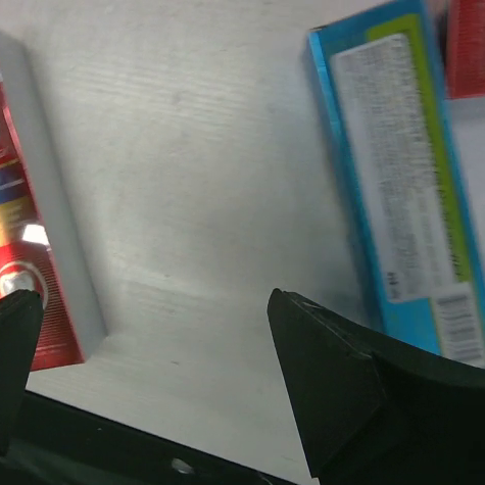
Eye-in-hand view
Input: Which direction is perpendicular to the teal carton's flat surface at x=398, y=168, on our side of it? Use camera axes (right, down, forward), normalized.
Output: (-0.03, 0.16, -0.99)
